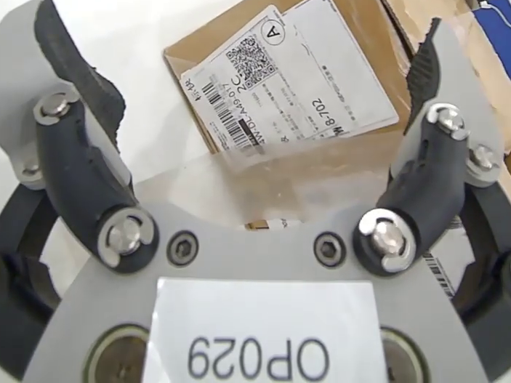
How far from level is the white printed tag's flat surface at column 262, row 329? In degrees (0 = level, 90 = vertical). 43 degrees.
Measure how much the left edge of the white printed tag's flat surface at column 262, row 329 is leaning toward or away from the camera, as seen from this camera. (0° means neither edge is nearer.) Toward by 3 degrees.
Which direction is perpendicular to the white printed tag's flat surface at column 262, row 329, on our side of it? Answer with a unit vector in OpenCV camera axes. (0.04, -0.36, -0.93)
